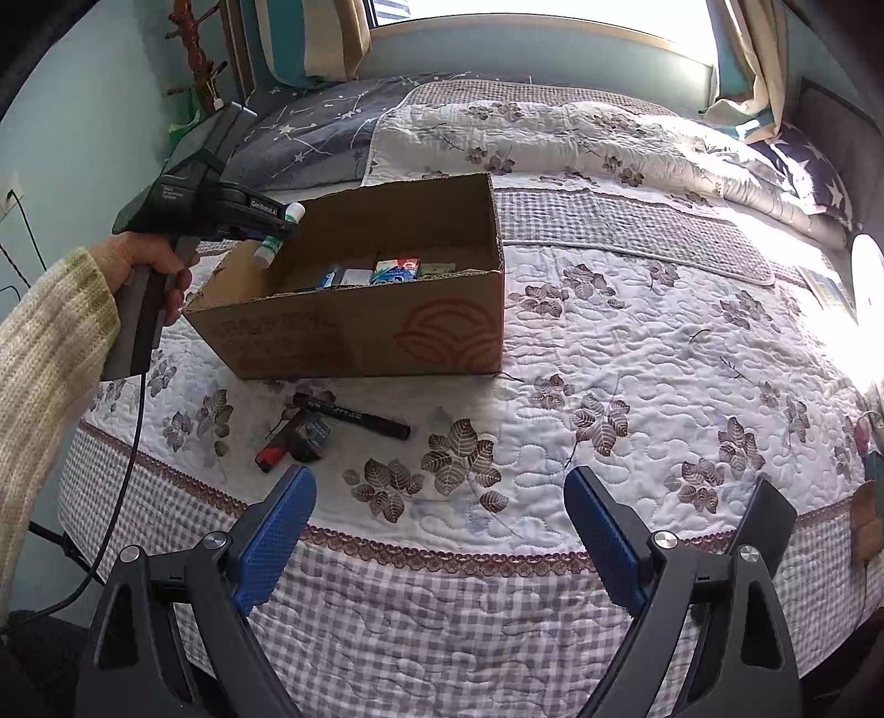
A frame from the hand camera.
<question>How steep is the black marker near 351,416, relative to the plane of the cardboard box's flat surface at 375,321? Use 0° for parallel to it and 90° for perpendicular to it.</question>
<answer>15 degrees</answer>
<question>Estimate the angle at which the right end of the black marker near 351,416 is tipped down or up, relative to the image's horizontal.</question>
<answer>down by 17 degrees</answer>
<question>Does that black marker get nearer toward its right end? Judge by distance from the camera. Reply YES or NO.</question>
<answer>YES</answer>
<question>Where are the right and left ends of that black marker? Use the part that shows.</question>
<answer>409,434 and 293,397</answer>
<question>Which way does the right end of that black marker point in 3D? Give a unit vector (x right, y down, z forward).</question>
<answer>x=0.95, y=0.21, z=-0.24</answer>
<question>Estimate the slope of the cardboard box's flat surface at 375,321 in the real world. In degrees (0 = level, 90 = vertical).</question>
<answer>89 degrees</answer>
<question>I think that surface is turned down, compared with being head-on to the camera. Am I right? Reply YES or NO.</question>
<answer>YES</answer>
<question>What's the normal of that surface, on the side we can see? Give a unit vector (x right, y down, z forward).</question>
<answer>x=-0.05, y=0.80, z=-0.60</answer>
